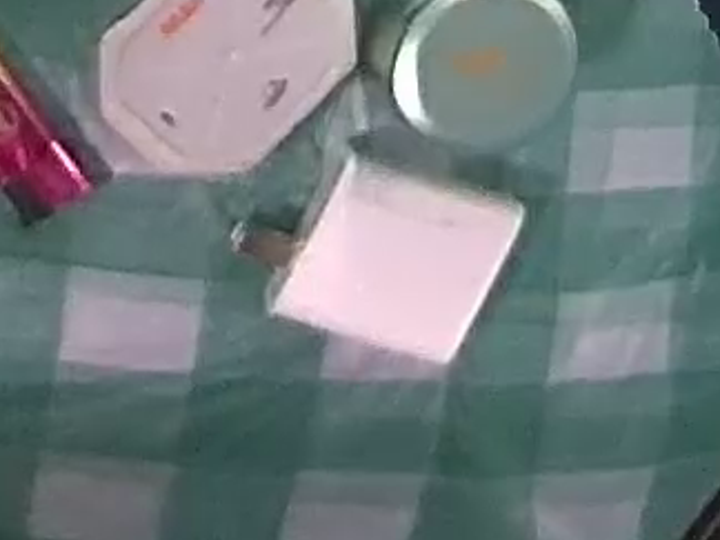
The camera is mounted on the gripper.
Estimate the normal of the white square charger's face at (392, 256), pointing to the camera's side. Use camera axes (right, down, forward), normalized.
(0.14, 0.25, -0.96)

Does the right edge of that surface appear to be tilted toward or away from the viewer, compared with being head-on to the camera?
Away.

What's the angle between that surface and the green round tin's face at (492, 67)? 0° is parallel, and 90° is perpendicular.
2°.

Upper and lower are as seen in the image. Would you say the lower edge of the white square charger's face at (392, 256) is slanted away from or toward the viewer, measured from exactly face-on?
Away.

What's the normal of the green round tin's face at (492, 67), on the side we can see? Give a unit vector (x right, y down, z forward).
(0.14, 0.28, -0.95)

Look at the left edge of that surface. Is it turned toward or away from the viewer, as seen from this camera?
Toward.

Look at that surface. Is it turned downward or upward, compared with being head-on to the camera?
Down.

